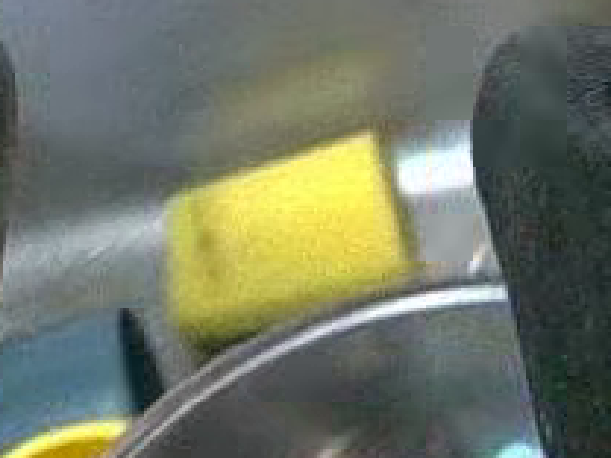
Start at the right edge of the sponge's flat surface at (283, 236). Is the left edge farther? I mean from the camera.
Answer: Yes.
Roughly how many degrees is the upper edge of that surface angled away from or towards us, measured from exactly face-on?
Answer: Away by 31°.
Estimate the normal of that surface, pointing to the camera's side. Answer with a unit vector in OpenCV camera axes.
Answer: (-0.31, -0.49, -0.82)
